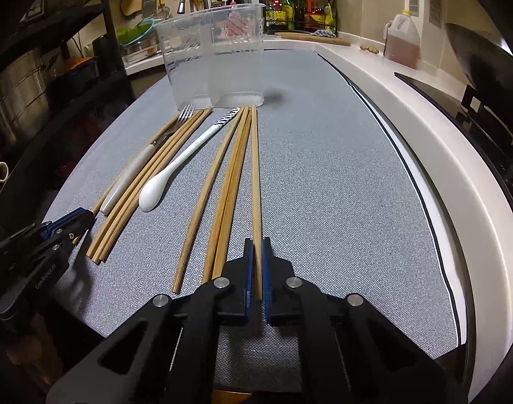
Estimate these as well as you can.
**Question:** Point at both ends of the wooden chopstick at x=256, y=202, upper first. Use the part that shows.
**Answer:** x=253, y=105 and x=258, y=300

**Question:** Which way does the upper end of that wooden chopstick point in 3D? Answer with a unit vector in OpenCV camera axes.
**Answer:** x=-0.02, y=-0.79, z=0.62

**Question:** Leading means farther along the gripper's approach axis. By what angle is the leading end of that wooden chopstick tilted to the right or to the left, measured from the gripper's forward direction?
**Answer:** left by 1 degree

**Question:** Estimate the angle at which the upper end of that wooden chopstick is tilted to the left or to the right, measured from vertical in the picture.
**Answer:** left by 2 degrees

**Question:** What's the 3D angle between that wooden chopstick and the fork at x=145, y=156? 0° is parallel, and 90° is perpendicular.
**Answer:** 15 degrees

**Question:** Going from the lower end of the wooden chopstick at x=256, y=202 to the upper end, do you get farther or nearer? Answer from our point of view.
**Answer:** farther

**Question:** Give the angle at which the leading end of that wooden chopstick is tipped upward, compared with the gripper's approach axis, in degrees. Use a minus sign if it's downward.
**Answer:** 36

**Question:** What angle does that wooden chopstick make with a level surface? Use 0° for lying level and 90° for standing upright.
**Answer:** 1 degree

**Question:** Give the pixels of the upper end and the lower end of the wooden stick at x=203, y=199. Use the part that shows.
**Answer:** x=240, y=108 and x=173, y=292

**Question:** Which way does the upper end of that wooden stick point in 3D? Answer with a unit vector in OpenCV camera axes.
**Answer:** x=0.14, y=-0.80, z=0.59

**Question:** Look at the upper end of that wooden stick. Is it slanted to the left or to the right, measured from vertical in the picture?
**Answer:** right

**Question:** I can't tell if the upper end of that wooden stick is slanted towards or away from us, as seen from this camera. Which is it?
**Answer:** away

